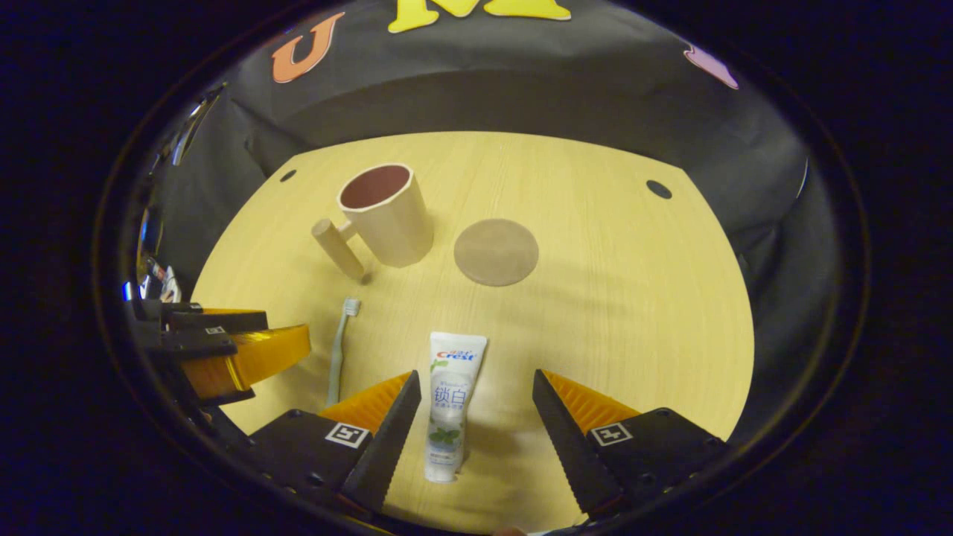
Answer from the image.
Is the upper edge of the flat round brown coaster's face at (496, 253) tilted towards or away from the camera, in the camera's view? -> away
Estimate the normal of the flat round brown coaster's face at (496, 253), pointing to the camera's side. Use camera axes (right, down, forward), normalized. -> x=-0.06, y=-0.50, z=-0.86
